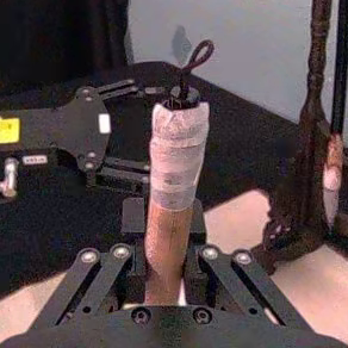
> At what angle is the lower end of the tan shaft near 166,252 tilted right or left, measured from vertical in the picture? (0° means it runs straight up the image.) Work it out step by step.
Ends: lower 162,306; upper 170,202
Result: 5 degrees left
